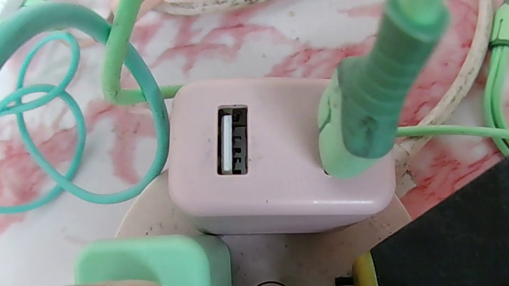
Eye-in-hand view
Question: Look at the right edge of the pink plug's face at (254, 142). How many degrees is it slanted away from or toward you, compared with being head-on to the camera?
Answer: toward by 2°

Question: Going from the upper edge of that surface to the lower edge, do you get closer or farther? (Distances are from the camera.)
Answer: closer

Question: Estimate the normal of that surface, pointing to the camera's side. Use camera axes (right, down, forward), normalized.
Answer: x=-0.04, y=-0.41, z=-0.91

